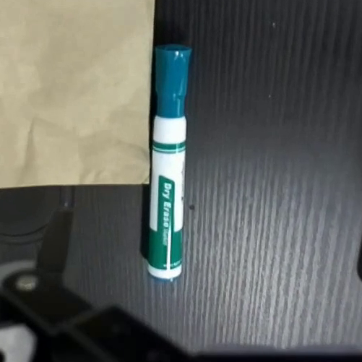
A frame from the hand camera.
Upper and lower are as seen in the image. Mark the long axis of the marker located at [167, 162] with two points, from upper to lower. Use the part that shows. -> [171, 45] and [164, 279]
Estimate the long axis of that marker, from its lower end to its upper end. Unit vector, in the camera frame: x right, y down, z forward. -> [0.04, -0.93, -0.36]
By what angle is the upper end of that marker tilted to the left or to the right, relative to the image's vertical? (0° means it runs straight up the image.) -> Right by 2 deg
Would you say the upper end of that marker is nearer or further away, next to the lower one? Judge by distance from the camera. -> Nearer
